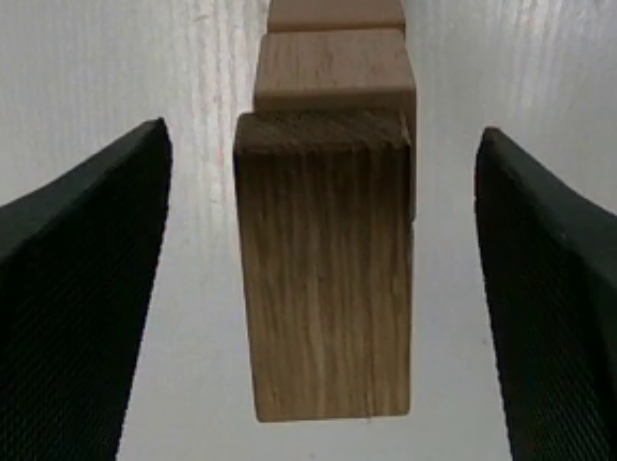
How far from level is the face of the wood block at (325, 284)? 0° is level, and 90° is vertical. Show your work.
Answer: Normal (right, down, forward): [0.06, 0.54, -0.84]
Up: [-0.01, 0.58, -0.82]
Result: 4°
